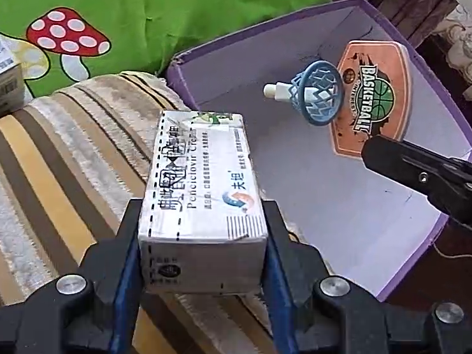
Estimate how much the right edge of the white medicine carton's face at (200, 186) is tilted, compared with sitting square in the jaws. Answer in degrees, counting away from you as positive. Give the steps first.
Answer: Normal (right, down, forward): (0.06, -0.83, -0.55)
Line between the fingertips: (0.99, 0.00, 0.10)
Result: 0
